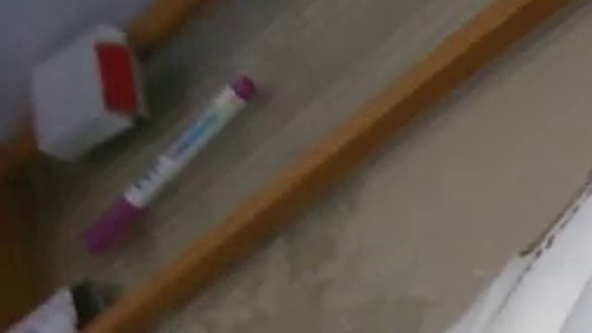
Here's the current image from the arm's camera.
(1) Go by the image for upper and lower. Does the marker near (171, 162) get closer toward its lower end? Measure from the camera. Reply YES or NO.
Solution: NO
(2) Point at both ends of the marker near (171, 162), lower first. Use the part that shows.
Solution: (88, 248) and (251, 79)
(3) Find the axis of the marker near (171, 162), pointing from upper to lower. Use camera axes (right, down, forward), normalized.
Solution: x=-0.63, y=0.64, z=0.43
